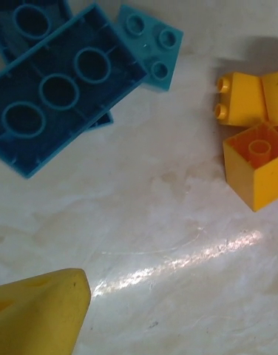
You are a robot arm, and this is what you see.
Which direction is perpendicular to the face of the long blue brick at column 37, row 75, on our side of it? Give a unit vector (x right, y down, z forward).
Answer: x=0.27, y=0.22, z=-0.94
